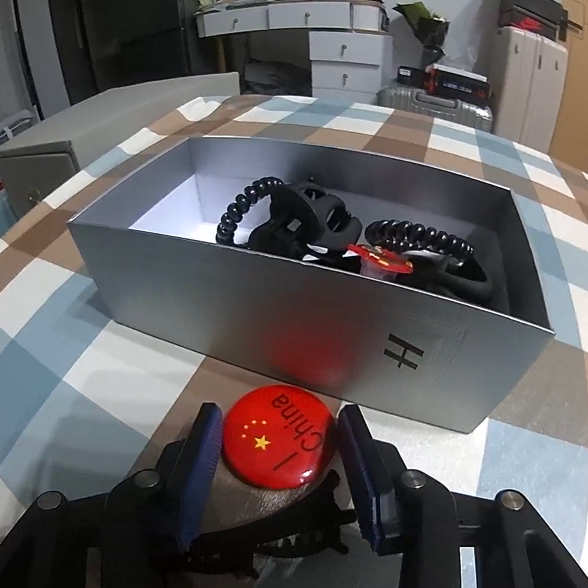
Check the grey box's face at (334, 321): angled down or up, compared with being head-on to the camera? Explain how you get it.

Normal (right, down, forward): [-0.35, 0.65, -0.67]
Result: Down

